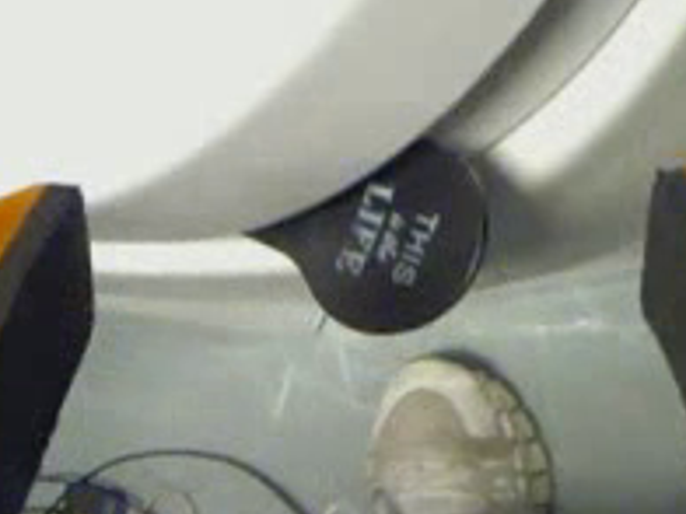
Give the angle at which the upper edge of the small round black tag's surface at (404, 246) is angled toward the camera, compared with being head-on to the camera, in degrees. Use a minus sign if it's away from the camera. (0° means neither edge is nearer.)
1
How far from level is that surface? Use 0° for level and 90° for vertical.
9°
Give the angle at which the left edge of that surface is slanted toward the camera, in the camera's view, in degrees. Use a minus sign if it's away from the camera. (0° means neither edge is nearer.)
-30
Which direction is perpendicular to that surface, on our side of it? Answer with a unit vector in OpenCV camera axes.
[-0.55, 0.02, -0.84]
